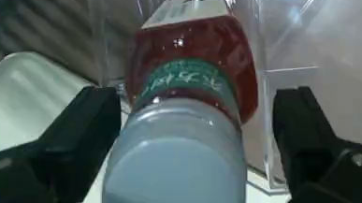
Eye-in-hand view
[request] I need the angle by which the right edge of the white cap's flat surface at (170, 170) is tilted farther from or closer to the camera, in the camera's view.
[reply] closer to the camera by 7 degrees
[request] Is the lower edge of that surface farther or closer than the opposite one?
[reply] farther
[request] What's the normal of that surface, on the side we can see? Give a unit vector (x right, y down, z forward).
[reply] (-0.09, 0.34, -0.94)
